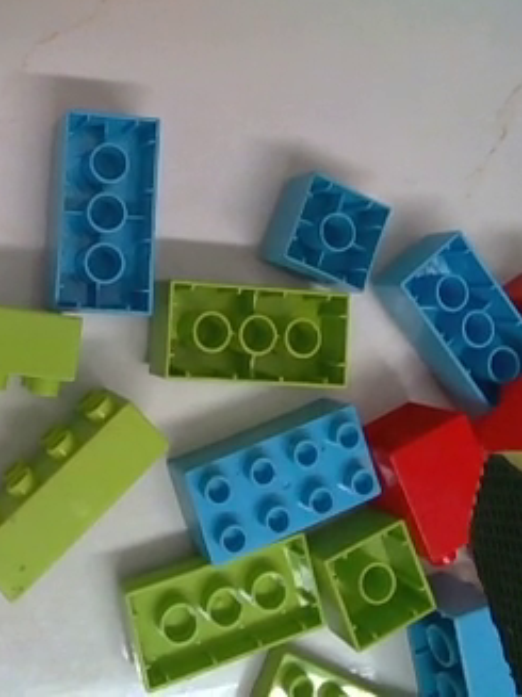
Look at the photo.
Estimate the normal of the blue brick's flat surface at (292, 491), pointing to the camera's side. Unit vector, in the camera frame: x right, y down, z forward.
[0.38, 0.00, -0.92]

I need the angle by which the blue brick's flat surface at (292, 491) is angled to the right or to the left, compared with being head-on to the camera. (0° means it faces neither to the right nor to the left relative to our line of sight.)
25 degrees right

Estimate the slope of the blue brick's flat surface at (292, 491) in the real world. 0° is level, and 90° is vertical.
4 degrees

